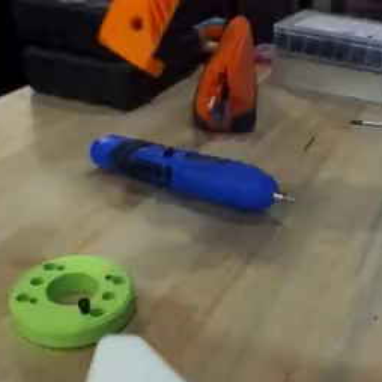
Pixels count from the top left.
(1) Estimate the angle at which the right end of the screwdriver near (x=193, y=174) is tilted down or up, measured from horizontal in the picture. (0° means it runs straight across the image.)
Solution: Down by 14 deg.
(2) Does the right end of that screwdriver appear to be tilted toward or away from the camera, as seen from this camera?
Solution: Toward.
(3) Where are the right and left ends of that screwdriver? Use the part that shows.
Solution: (x=293, y=198) and (x=89, y=148)
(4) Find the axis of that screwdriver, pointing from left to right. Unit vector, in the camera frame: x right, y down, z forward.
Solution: x=0.87, y=0.21, z=-0.45
